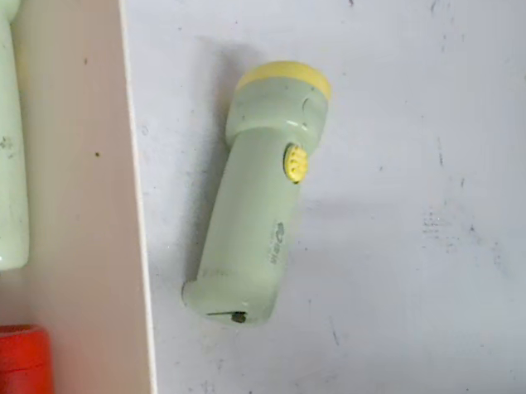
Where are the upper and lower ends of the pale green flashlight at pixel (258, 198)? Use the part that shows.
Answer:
(286, 61) and (232, 323)
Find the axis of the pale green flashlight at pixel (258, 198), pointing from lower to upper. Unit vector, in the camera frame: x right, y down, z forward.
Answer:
x=0.15, y=-0.88, z=0.46
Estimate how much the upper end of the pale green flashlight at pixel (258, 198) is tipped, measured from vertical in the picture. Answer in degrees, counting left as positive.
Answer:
-12
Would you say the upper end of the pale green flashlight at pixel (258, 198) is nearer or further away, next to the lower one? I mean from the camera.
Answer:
further away
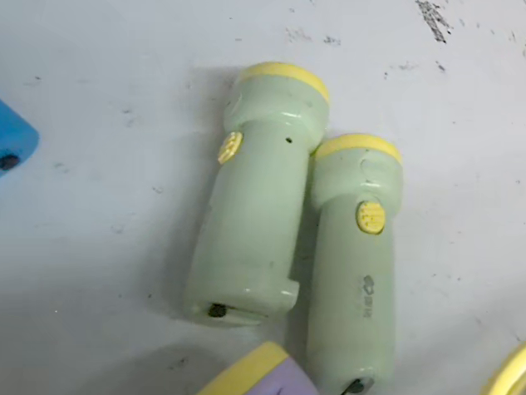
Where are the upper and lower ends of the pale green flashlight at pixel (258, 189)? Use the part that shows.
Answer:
(284, 63) and (230, 323)
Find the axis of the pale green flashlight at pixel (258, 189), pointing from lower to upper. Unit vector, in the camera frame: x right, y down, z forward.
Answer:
x=0.13, y=-0.84, z=0.52
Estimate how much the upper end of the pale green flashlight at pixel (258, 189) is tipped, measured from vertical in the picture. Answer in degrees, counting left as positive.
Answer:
-12
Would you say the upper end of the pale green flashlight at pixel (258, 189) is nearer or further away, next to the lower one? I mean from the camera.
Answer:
further away
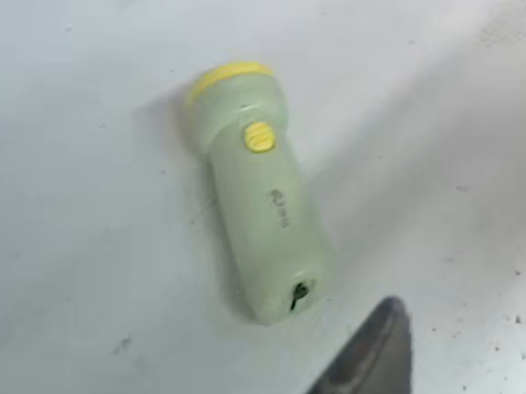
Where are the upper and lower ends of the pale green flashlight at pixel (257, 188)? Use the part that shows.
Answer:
(219, 66) and (297, 314)
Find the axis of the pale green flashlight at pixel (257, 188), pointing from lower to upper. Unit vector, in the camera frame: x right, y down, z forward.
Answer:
x=-0.31, y=-0.81, z=0.49
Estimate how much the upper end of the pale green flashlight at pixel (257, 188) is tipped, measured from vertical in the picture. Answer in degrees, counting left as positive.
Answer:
18
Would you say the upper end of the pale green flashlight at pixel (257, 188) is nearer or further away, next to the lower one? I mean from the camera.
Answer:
further away
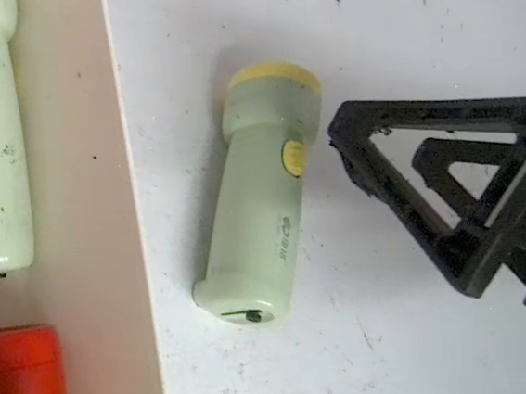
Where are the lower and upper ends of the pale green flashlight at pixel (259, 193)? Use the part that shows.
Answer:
(246, 323) and (272, 61)
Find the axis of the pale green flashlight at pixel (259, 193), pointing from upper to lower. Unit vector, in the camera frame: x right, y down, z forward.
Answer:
x=-0.09, y=0.88, z=-0.46
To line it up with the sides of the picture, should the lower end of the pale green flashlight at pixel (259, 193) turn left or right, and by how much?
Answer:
turn it 6° right
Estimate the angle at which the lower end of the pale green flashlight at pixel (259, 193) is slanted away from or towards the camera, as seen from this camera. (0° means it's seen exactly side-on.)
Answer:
28° towards the camera
